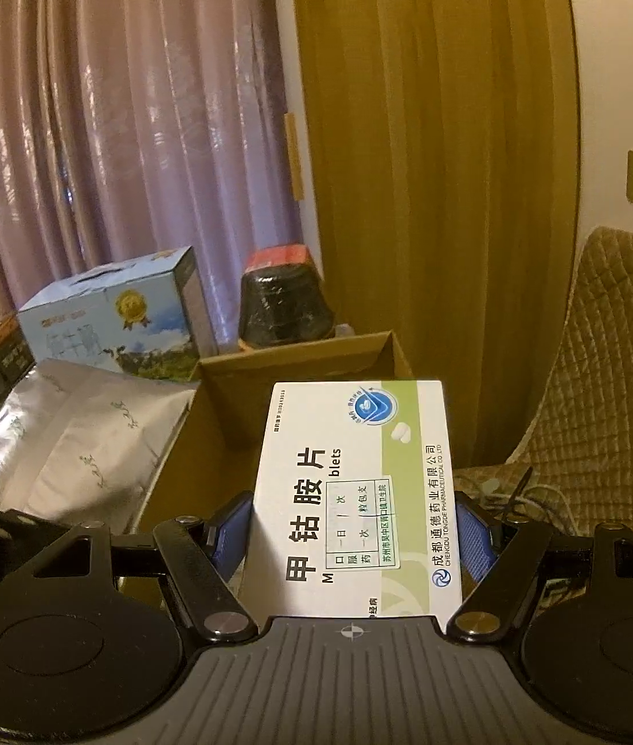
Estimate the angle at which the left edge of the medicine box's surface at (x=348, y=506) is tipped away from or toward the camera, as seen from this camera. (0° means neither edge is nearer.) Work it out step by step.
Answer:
Normal (right, down, forward): x=-0.12, y=-0.66, z=-0.74
Result: Away by 4°.
